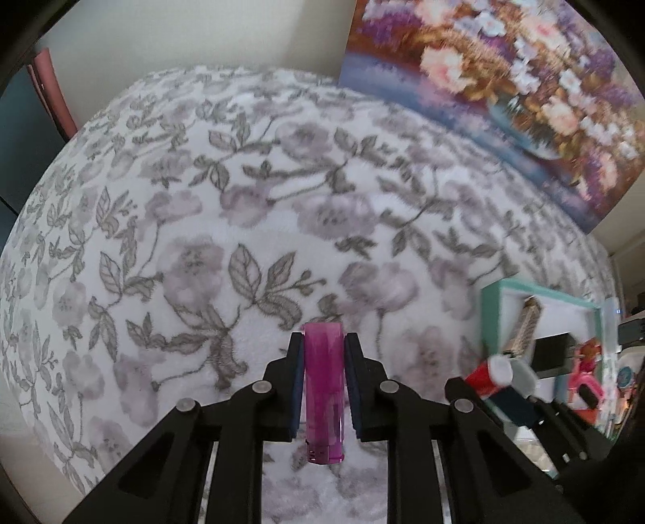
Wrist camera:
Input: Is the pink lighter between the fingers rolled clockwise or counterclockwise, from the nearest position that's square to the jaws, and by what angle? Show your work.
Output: Ends: upper (323, 322); lower (326, 464)
Axis, lower to upper (right, down, forward): (-0.03, -0.98, 0.22)
Fingers: (-0.01, -0.21, 0.98)
Result: counterclockwise by 2 degrees
